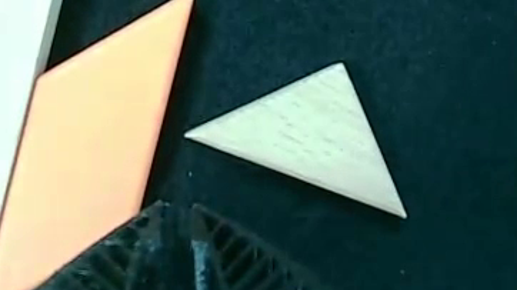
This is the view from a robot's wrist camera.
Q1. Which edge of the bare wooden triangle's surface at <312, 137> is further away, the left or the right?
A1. The right edge

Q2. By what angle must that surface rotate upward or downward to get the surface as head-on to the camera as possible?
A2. Turn it upward by 5°

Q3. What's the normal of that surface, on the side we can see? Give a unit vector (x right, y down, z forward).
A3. (0.09, 0.10, -0.99)

